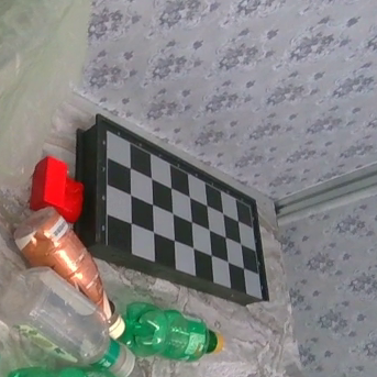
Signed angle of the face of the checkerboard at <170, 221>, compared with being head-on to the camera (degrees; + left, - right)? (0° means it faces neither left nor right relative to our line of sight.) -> -53
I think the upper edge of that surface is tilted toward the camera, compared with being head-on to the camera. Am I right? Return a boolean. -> False
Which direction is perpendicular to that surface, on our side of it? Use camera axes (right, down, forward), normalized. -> [0.77, -0.36, -0.52]
